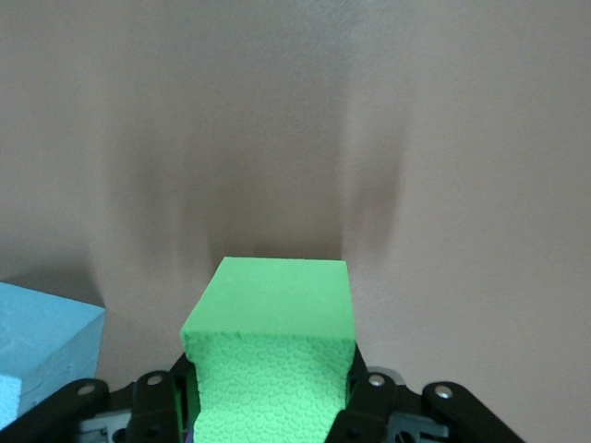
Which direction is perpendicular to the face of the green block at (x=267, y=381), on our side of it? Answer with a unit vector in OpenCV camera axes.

x=-0.03, y=0.27, z=-0.96

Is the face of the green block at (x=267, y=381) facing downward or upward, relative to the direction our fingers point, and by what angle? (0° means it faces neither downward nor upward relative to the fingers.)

Down by 11°.

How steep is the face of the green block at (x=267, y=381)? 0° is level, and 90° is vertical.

4°.

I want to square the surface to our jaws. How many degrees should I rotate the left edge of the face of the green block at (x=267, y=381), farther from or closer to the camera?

Turn it closer to the camera by 1°.

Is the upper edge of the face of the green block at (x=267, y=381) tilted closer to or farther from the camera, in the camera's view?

Closer.

